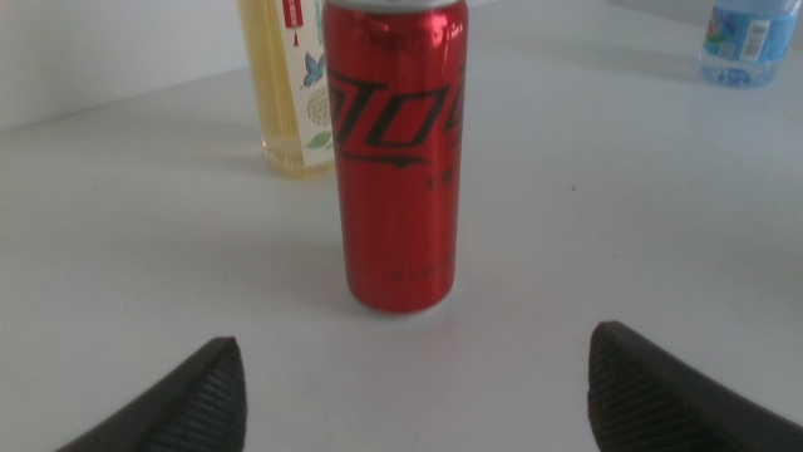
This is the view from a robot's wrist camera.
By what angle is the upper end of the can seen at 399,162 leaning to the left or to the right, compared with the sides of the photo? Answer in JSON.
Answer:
{"direction": "right", "degrees": 1}
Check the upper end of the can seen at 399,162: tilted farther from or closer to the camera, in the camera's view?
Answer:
closer
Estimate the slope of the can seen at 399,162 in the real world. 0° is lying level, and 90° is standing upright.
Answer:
85 degrees
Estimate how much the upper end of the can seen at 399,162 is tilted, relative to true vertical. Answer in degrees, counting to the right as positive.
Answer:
1
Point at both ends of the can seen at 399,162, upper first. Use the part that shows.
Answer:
401,0 and 398,313
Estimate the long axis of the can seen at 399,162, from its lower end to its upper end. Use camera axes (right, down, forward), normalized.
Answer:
(0.01, -0.78, -0.63)
